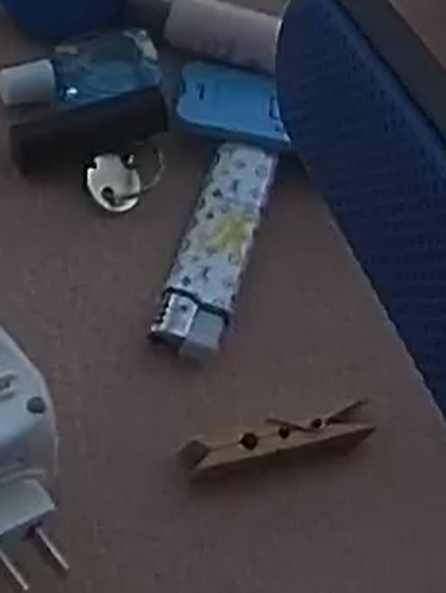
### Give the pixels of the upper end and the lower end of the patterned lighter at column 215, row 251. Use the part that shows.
column 249, row 143 and column 178, row 357

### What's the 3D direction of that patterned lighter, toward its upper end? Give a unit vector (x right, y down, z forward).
[0.24, -0.84, 0.49]

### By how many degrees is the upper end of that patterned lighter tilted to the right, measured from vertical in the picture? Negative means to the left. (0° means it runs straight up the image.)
18

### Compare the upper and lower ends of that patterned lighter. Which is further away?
upper

